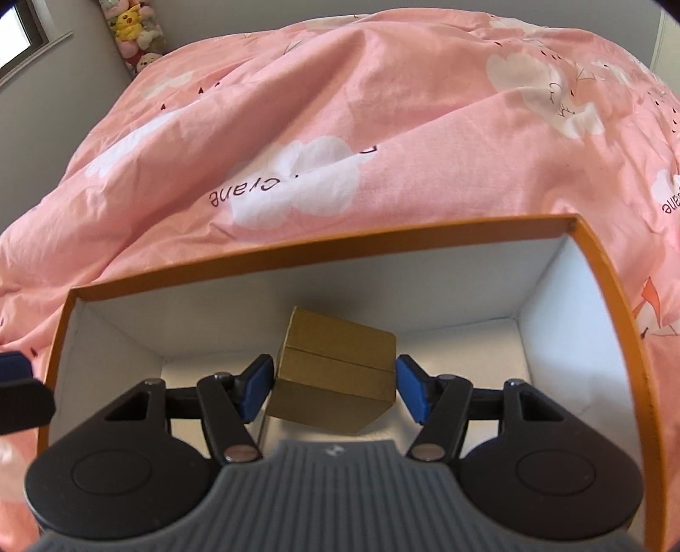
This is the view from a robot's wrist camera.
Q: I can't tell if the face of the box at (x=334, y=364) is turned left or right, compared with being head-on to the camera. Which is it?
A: right
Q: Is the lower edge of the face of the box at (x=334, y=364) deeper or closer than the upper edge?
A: closer
